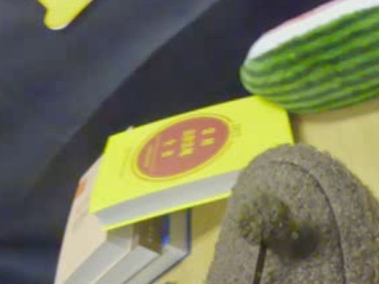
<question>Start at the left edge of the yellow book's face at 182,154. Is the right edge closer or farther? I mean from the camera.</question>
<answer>closer</answer>
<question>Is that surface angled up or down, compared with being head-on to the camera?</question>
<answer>up</answer>
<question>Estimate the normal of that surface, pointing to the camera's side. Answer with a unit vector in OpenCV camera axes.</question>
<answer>[-0.31, -0.78, -0.54]</answer>
